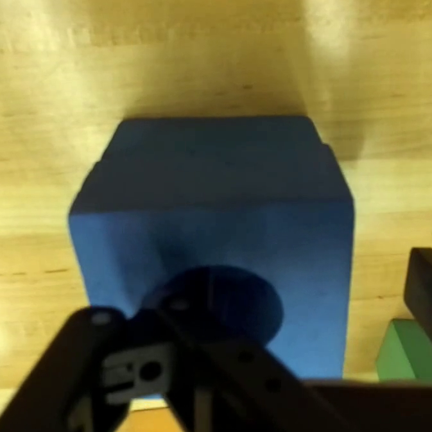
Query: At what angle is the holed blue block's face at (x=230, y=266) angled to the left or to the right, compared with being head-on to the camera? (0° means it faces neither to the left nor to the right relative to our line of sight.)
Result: 2 degrees to the right
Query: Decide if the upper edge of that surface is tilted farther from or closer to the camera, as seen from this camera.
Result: Closer to the camera
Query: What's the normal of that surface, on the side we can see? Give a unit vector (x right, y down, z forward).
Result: x=0.00, y=0.46, z=-0.89
